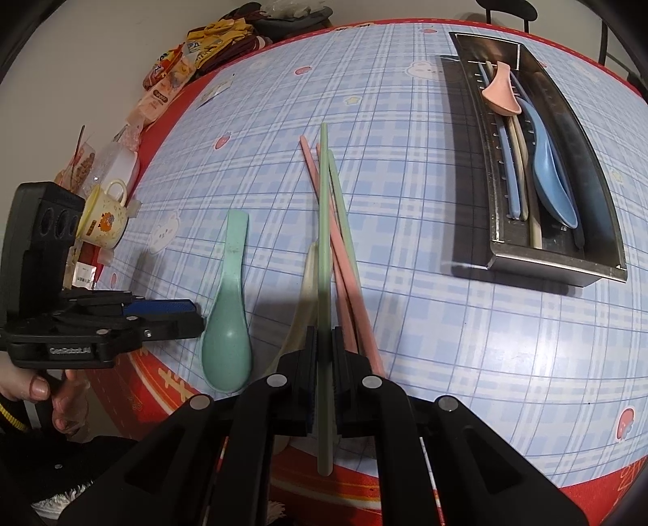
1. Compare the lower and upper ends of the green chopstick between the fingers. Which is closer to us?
The lower end
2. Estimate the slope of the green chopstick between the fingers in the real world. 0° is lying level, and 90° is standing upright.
7 deg
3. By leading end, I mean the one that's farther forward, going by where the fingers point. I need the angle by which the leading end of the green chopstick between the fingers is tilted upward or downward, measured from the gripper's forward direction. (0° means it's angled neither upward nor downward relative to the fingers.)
Upward by 48 deg
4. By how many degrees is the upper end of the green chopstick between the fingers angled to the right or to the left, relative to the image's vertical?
0 deg
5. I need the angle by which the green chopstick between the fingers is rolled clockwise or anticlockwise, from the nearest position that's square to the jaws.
0 deg
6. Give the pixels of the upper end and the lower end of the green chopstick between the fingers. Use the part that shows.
(323, 155) and (325, 476)
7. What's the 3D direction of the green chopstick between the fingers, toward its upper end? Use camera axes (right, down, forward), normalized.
(-0.01, -0.88, 0.48)
